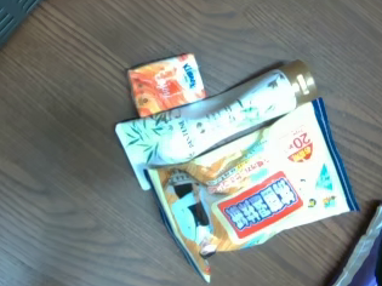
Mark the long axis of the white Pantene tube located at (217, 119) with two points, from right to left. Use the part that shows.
(312, 78) and (126, 157)
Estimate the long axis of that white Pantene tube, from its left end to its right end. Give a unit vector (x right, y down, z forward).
[0.92, -0.39, -0.02]
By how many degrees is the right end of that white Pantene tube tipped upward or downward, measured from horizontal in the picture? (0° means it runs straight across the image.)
23° upward
